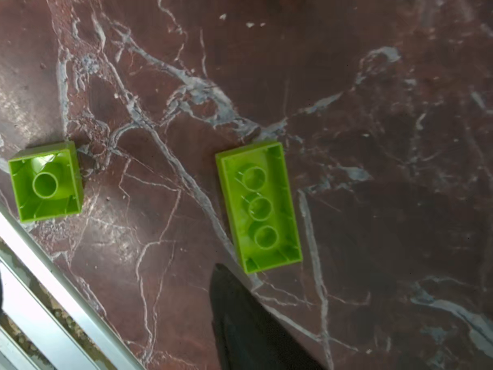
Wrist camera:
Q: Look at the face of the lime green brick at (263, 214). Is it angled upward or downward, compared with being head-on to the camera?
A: Down.
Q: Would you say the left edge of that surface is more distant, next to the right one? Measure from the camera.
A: Nope.
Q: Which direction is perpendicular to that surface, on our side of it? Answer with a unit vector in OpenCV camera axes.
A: (0.36, 0.33, -0.87)
